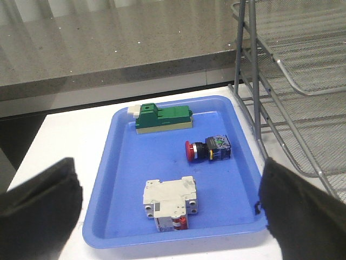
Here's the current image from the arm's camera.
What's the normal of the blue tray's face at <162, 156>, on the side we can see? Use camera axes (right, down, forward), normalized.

(-0.14, -0.78, -0.61)

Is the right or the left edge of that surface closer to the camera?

The right edge

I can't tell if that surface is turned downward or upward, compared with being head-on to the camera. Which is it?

Upward

